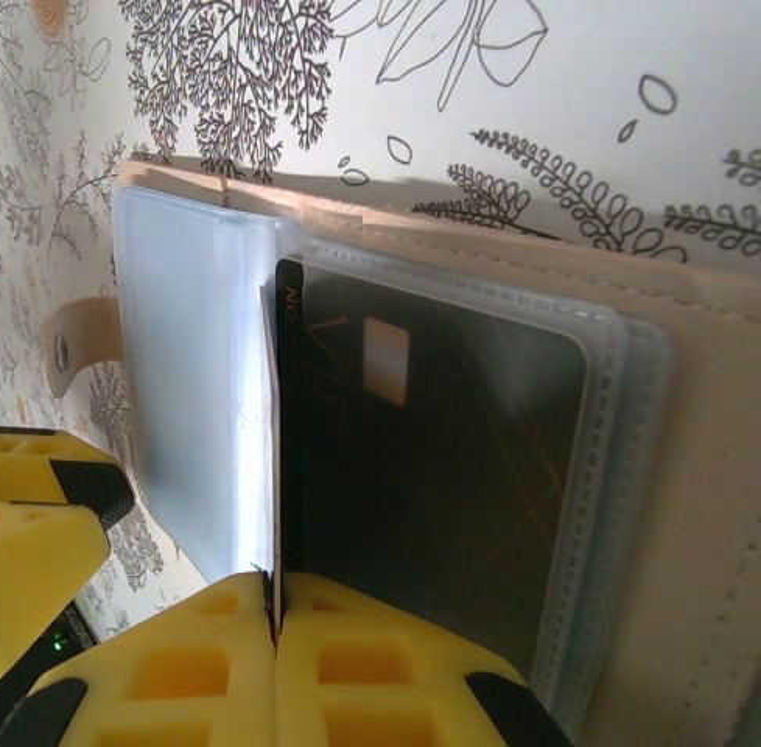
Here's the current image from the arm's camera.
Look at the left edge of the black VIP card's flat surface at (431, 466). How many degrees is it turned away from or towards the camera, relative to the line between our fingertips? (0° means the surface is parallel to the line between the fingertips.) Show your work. Normal (right, down, forward): [-0.66, 0.21, -0.72]
Line between the fingertips: [0.98, -0.02, 0.18]
Result: away by 52 degrees
